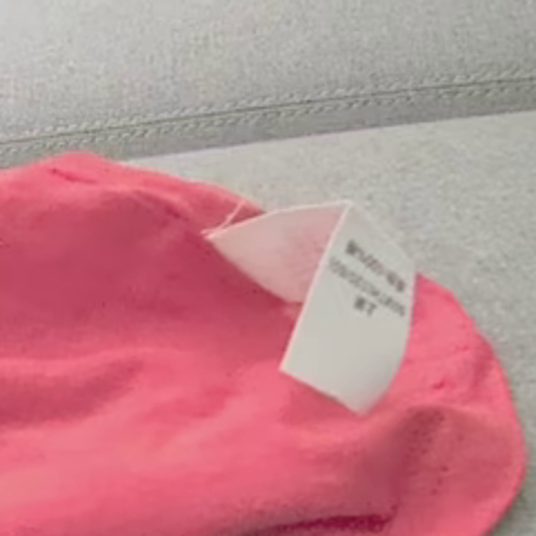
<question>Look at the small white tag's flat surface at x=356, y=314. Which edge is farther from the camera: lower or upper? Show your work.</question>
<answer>Normal (right, down, forward): x=0.69, y=-0.25, z=-0.68
Result: the upper edge</answer>
